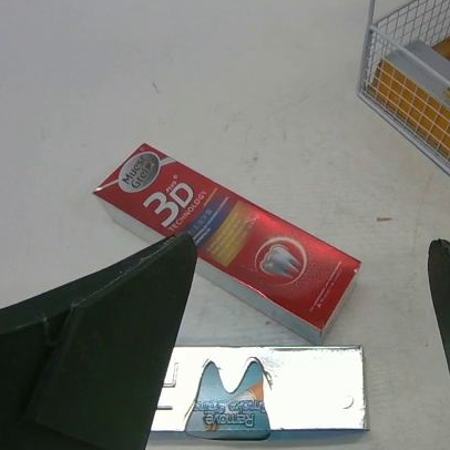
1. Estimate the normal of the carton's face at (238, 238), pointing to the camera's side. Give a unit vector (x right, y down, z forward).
[-0.16, -0.46, -0.87]
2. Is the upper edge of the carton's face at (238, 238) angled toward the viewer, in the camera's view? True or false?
false
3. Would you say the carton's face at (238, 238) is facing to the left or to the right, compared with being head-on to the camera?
to the left
